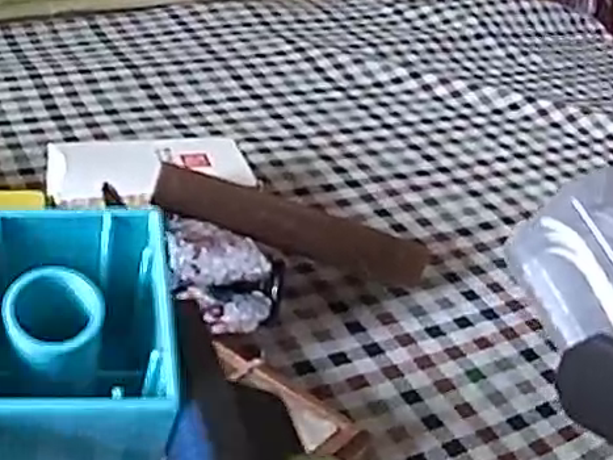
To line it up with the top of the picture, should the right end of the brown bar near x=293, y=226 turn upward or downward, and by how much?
Turn it 18 degrees up.
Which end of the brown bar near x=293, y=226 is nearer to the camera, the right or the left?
Left.
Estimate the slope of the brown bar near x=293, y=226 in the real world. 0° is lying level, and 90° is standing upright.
13 degrees.
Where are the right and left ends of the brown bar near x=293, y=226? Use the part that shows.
x=428, y=271 and x=156, y=181
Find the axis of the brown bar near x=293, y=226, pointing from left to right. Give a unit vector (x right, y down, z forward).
(0.92, 0.31, 0.25)
